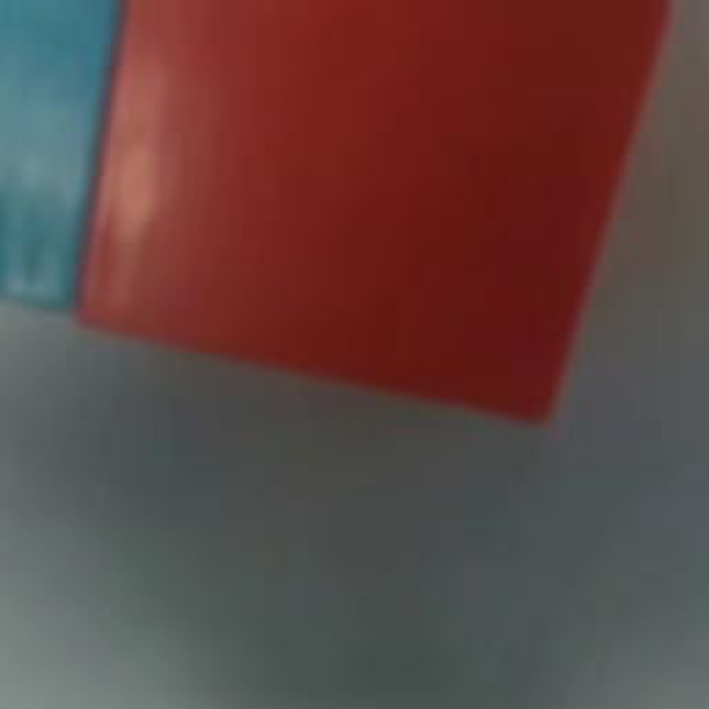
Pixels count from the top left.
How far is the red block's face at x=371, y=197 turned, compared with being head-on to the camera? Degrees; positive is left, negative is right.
-4

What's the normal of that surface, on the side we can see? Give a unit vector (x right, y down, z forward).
x=0.07, y=0.18, z=-0.98

